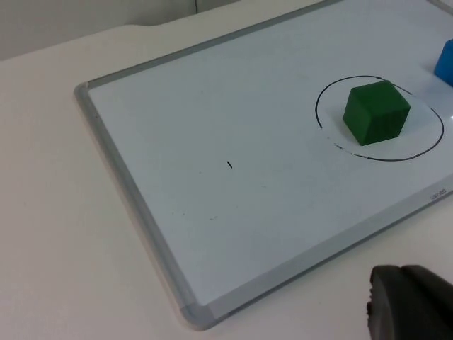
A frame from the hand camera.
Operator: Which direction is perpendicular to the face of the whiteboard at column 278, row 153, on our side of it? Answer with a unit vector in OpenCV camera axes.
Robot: x=-0.04, y=-0.66, z=-0.75
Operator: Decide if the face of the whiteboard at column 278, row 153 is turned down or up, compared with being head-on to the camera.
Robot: Up.
